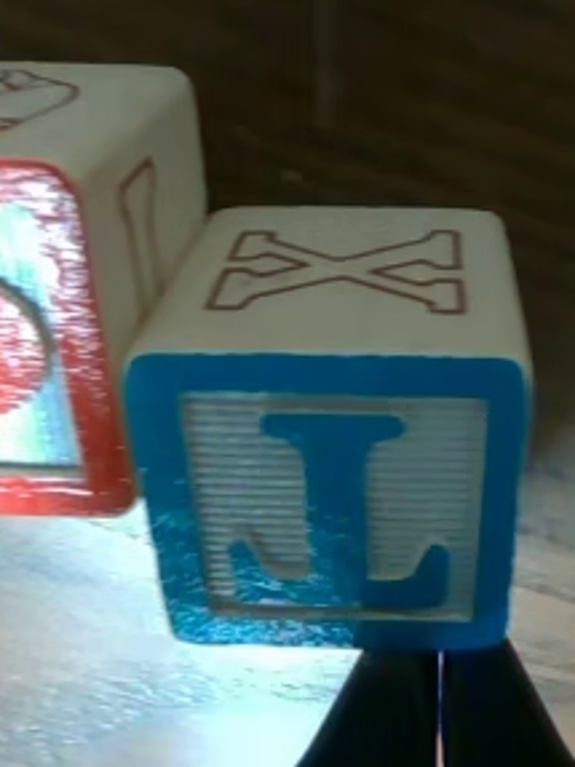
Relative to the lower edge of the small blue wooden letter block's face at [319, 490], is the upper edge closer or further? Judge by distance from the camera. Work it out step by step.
Normal (right, down, forward): (-0.14, 0.49, -0.86)
Result: closer
